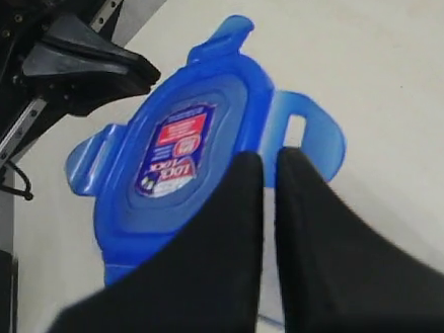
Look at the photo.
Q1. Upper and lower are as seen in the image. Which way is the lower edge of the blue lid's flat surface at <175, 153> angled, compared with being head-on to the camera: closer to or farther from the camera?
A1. Closer

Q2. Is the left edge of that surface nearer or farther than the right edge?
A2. Farther

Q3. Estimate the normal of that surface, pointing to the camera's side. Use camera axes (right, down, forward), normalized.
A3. (-0.66, -0.46, -0.59)

